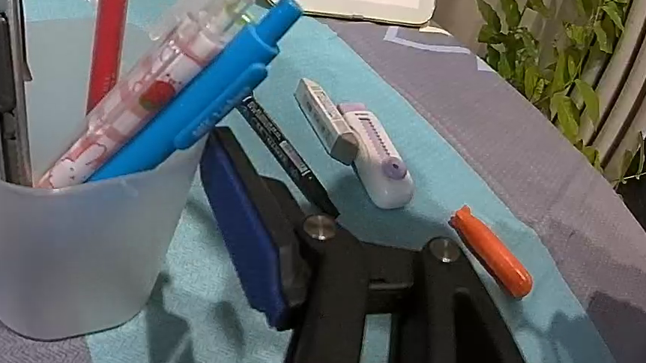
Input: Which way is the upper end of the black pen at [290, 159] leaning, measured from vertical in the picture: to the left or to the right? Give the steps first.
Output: Ends: upper [243, 100]; lower [334, 219]
Result: Left.
